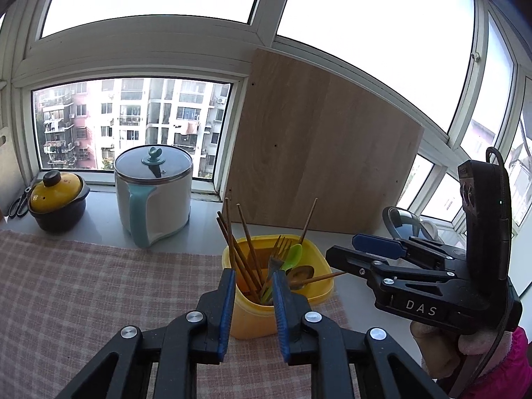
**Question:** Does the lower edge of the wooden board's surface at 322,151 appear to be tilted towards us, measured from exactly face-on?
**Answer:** No.

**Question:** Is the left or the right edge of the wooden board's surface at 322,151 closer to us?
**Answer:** The left edge.

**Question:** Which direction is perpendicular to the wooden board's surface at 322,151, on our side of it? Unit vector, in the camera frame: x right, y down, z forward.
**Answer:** [0.21, 0.44, -0.87]

